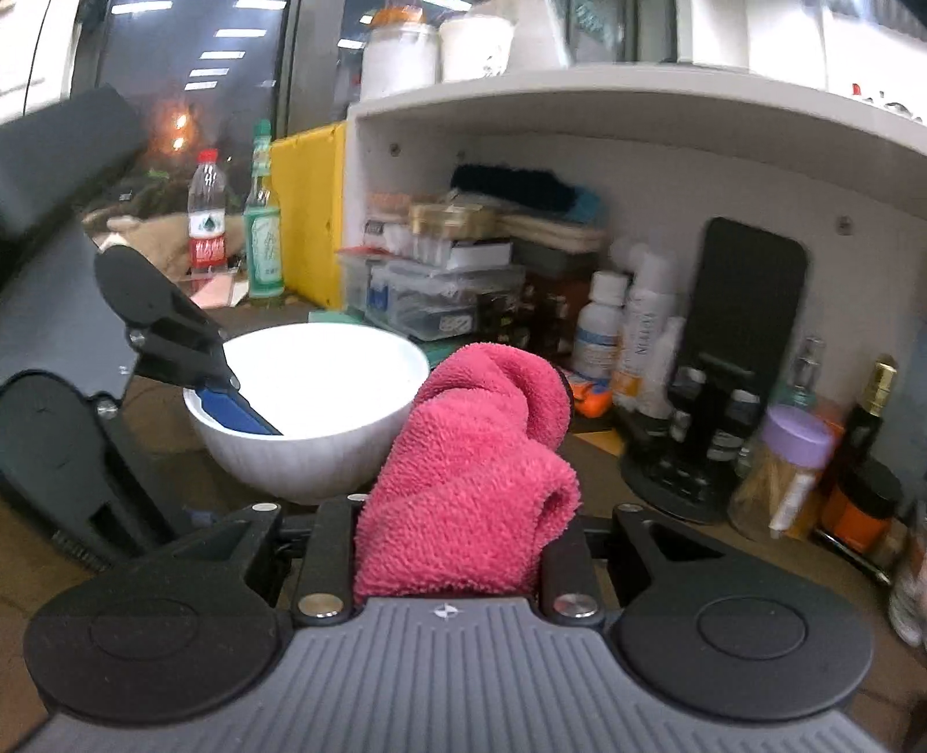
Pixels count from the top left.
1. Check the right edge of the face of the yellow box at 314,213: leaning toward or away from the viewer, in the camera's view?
toward the viewer
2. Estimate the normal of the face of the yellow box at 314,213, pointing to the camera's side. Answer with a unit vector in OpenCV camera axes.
[-0.67, 0.25, -0.70]
